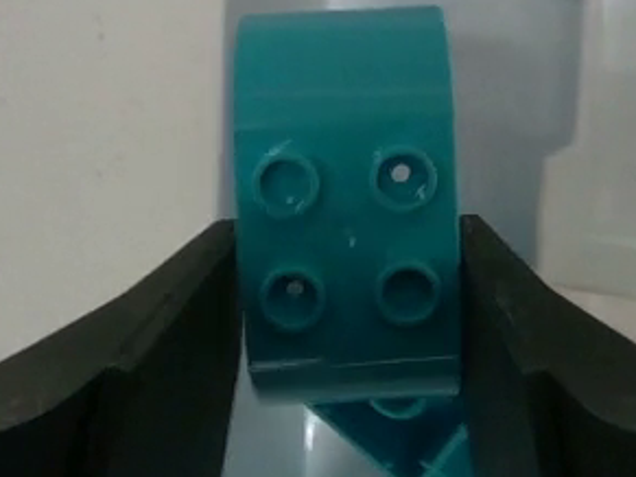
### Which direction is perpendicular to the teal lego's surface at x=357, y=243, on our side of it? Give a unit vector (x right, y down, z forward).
x=-0.06, y=0.18, z=-0.98

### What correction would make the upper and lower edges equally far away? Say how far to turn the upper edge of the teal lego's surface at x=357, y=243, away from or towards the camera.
Turn it 11 degrees away from the camera

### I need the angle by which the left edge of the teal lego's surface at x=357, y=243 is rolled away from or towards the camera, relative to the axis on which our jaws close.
1 degree towards the camera

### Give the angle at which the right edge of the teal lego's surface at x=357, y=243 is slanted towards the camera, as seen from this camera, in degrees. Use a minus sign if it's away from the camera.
1

